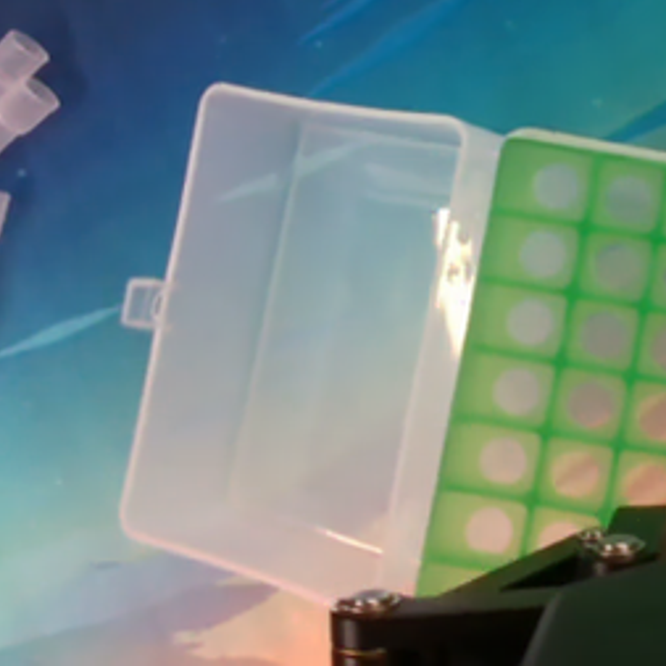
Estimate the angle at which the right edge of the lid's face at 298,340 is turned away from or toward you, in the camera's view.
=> 22° toward me
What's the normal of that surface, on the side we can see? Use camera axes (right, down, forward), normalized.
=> x=-0.35, y=0.04, z=-0.93
